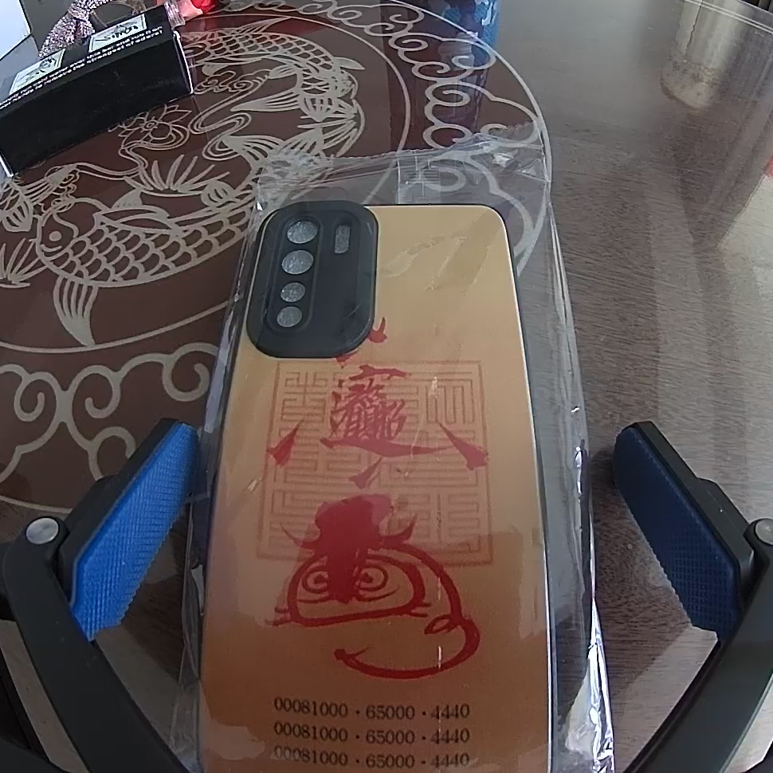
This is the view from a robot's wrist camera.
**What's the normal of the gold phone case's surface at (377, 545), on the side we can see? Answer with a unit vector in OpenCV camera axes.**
(-0.05, -0.49, -0.87)

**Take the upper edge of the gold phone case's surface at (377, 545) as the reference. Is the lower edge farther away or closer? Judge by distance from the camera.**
Closer

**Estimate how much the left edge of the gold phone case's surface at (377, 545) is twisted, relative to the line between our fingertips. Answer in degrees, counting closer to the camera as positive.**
-2

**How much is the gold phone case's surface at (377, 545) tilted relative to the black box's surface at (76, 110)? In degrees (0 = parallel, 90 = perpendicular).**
89°

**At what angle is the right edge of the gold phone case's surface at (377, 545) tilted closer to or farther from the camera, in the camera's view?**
4° closer to the camera

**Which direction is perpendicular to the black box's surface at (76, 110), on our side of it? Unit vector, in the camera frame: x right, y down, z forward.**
(0.48, 0.76, -0.44)

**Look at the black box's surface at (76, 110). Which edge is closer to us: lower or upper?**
The upper edge

